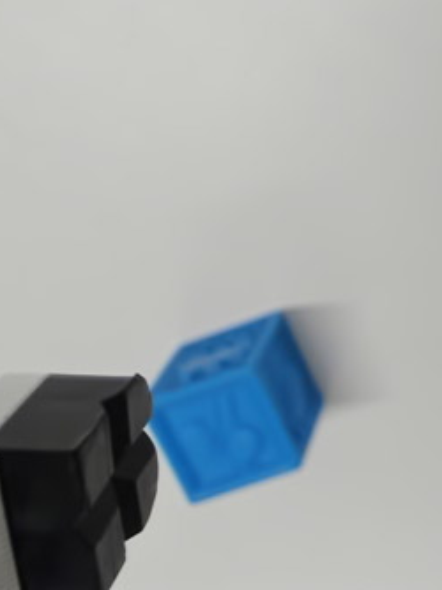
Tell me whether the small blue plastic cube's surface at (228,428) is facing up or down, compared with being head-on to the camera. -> down
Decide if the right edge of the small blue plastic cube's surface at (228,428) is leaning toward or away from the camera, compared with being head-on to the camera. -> toward
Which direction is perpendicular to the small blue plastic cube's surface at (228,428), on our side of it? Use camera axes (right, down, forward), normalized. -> (-0.31, 0.36, -0.88)
